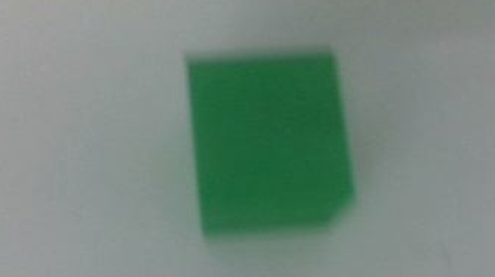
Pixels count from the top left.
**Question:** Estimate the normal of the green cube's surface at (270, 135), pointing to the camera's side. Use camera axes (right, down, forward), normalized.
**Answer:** x=0.04, y=-0.31, z=-0.95

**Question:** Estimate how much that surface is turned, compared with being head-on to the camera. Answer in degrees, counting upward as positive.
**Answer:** 19

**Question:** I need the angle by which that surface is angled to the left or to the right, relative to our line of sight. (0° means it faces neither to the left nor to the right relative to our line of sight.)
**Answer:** To the right by 4 deg

